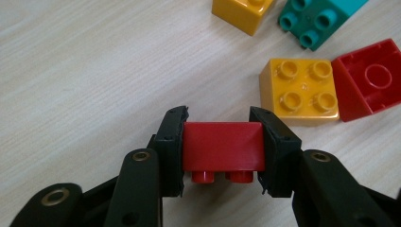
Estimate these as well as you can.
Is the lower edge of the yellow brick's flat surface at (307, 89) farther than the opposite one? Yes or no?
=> no
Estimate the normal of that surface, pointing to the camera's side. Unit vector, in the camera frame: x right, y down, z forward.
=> (-0.03, -0.20, -0.98)
